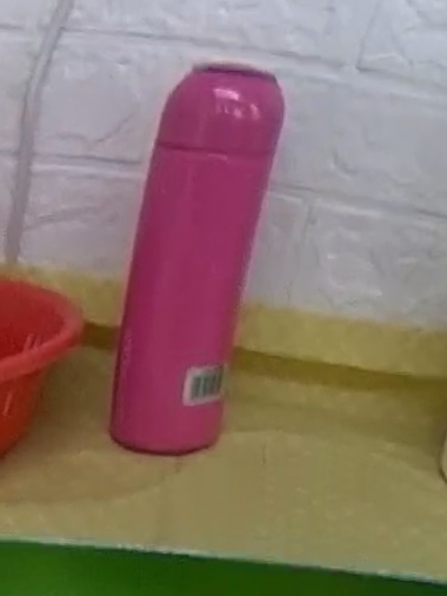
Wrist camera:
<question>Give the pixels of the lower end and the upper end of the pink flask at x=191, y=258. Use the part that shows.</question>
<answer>x=157, y=455 and x=243, y=65</answer>
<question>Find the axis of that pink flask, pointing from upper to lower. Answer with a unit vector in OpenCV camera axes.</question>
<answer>[-0.17, 0.96, 0.21]</answer>
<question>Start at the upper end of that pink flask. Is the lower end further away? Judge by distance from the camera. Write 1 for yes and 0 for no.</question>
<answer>1</answer>
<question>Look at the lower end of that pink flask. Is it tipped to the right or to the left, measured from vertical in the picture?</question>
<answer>Left.</answer>
